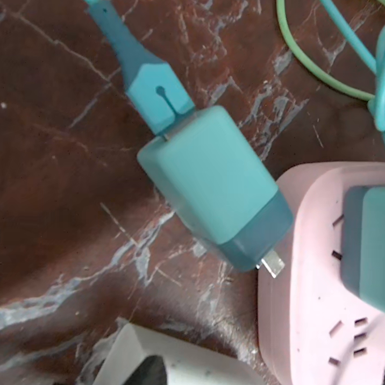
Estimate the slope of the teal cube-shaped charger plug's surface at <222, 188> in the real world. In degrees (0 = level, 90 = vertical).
3°
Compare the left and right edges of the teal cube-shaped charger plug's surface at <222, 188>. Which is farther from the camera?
The right edge
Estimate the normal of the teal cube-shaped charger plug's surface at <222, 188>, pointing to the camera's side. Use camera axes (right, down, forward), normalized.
x=0.28, y=0.07, z=-0.96
